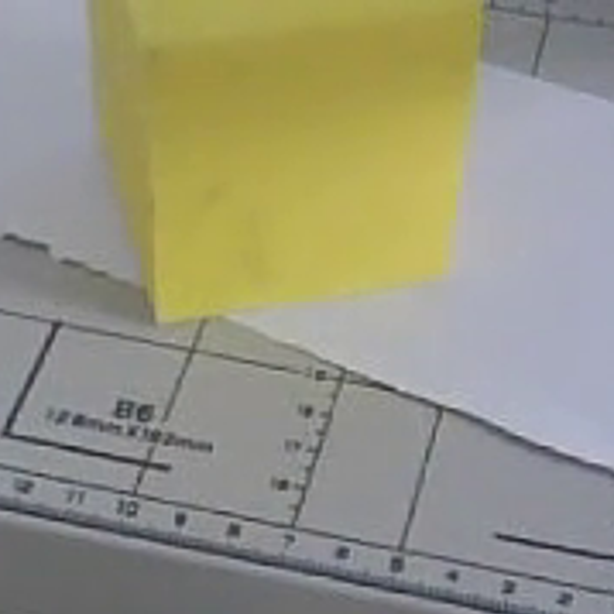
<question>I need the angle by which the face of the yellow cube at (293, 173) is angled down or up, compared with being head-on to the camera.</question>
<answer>down by 38°</answer>
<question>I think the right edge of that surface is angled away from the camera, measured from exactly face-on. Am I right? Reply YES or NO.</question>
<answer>YES</answer>
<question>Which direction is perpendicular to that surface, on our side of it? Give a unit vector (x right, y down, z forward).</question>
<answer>x=0.27, y=0.64, z=-0.72</answer>
